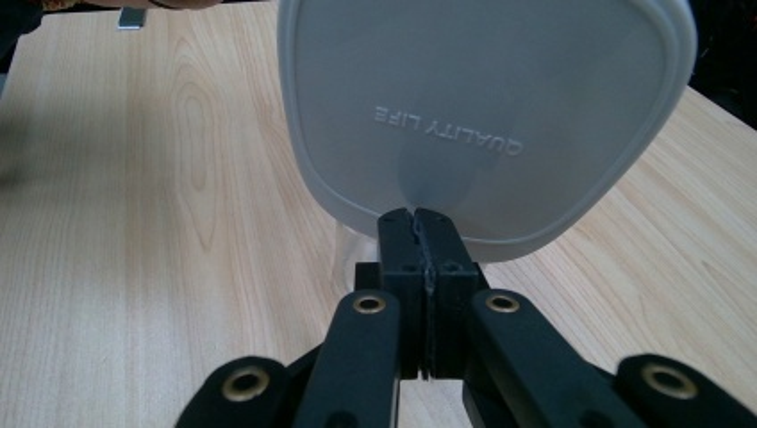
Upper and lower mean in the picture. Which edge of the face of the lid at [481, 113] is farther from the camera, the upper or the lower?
the lower edge
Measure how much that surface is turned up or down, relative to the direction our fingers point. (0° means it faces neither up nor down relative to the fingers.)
down by 21°
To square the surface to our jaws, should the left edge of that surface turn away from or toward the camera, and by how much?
turn it toward the camera by 11°
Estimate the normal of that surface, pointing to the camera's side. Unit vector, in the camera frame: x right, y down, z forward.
[-0.19, 0.62, -0.76]
